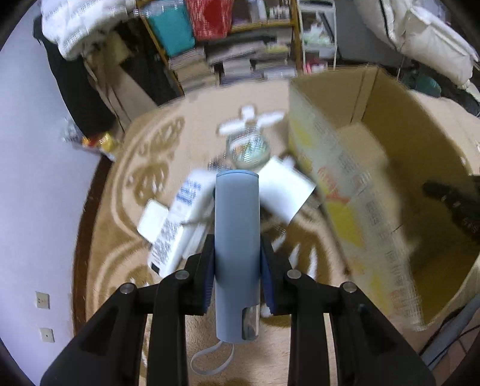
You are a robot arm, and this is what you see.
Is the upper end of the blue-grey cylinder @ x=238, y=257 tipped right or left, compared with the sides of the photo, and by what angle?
0 degrees
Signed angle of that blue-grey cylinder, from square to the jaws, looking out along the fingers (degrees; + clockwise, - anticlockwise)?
-1
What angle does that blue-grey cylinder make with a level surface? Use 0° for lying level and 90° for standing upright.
11 degrees
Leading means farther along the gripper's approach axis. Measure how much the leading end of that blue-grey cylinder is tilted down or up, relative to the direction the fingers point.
up by 60 degrees
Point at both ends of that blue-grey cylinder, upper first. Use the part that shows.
x=237, y=170 and x=238, y=343
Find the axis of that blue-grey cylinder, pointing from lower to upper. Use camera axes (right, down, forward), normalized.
x=-0.01, y=-0.97, z=0.25
